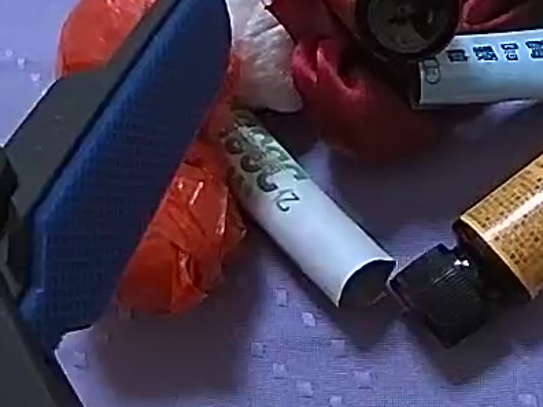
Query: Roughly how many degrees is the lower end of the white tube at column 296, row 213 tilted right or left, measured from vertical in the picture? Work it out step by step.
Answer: Ends: lower column 374, row 301; upper column 223, row 120
Result: 40 degrees right
